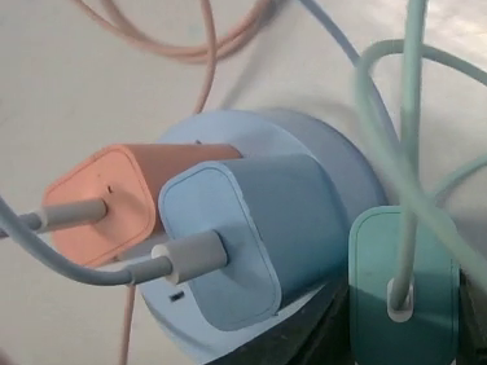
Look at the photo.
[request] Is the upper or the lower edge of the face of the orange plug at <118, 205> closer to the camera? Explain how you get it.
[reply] Normal (right, down, forward): x=-0.63, y=0.08, z=-0.77
Result: upper
